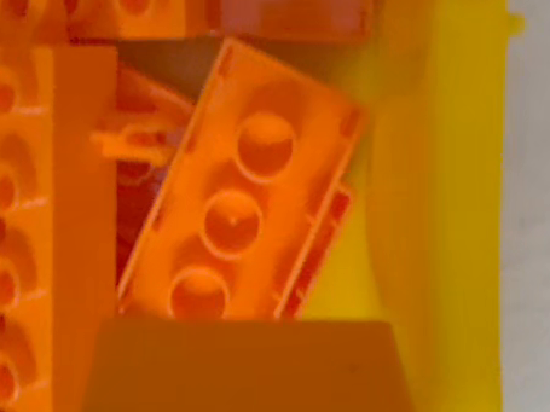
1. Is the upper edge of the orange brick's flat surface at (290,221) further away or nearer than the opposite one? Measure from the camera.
nearer
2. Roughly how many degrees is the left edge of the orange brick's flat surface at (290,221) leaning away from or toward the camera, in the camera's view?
8° toward
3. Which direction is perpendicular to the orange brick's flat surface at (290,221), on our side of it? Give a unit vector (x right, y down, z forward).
x=0.11, y=0.25, z=-0.96
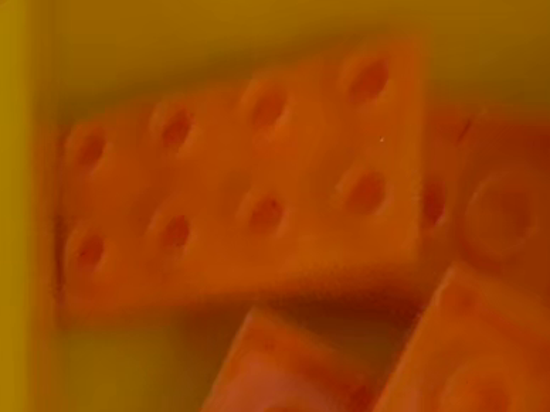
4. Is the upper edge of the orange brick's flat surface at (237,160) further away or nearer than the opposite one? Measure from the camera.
further away
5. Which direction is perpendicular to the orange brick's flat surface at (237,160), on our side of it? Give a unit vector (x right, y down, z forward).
x=-0.08, y=-0.40, z=-0.91
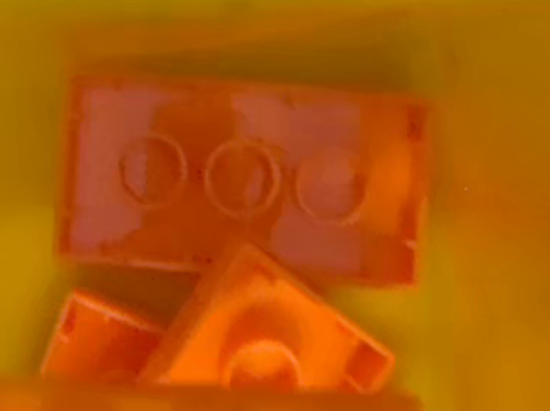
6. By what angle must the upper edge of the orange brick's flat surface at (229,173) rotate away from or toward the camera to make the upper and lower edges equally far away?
turn it 1° away from the camera
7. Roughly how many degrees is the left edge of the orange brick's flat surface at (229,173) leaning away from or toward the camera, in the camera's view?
2° toward
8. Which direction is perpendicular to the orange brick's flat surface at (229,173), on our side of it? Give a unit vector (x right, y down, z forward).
x=0.08, y=0.05, z=-1.00
